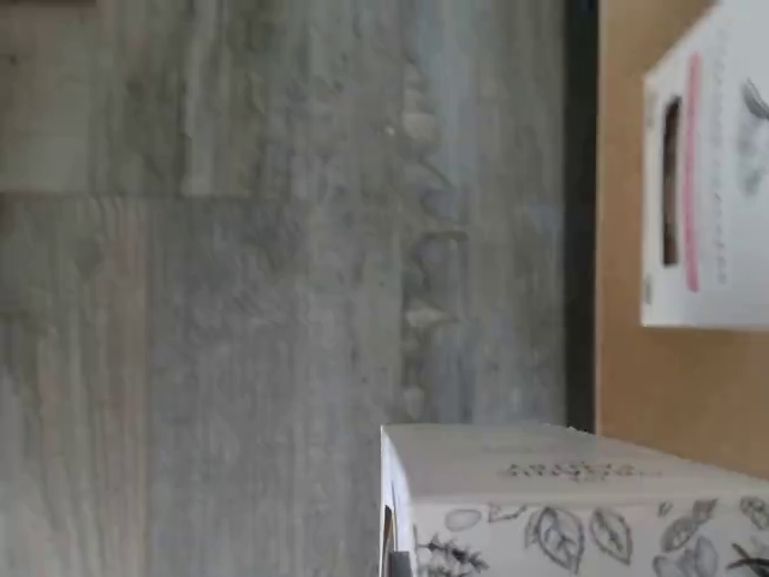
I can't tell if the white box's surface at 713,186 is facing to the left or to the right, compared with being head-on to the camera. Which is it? Left.
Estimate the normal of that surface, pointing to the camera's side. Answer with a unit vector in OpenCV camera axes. x=-1.00, y=-0.01, z=0.01
